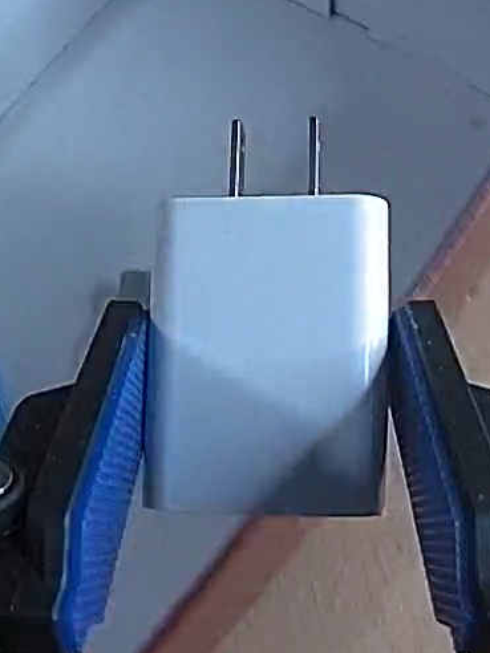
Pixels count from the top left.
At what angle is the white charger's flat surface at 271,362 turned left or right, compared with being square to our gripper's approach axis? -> Left by 3°
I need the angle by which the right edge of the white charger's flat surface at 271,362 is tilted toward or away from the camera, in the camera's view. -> Toward by 2°
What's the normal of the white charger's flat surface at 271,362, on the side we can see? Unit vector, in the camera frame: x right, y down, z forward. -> x=-0.07, y=-0.01, z=-1.00
